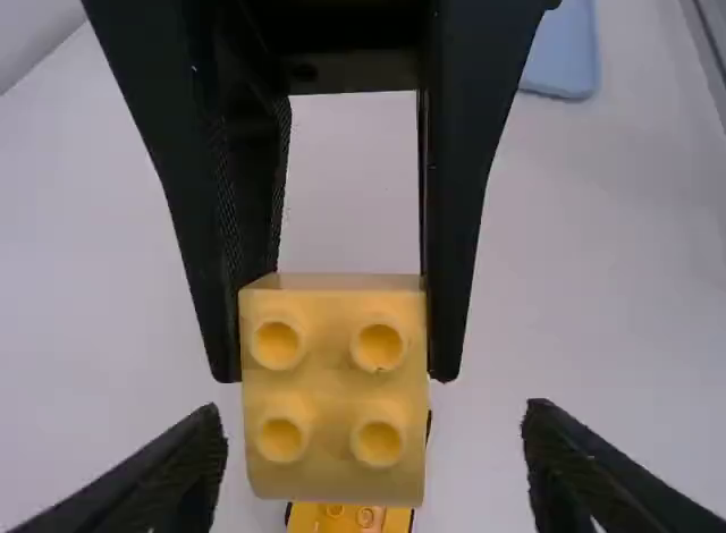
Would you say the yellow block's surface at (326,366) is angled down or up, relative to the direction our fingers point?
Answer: up
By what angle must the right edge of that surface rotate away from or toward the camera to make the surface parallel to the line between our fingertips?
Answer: turn it 4° away from the camera
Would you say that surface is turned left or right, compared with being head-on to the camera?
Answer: left
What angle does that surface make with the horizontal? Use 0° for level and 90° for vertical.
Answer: 37°
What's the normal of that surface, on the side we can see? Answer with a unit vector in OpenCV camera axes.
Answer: (-0.10, 0.04, -0.99)
